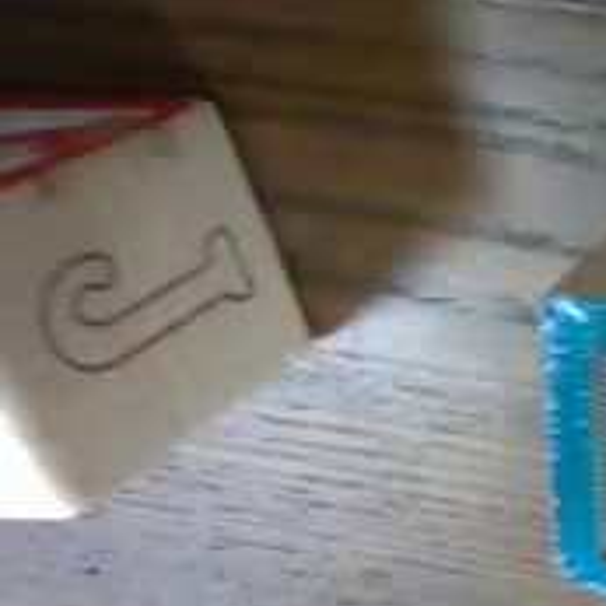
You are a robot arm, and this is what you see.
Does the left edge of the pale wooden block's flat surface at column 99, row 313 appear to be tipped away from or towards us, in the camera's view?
Towards
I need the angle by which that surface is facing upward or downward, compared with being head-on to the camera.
2° down
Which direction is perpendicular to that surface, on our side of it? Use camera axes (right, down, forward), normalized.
(0.71, 0.03, -0.70)
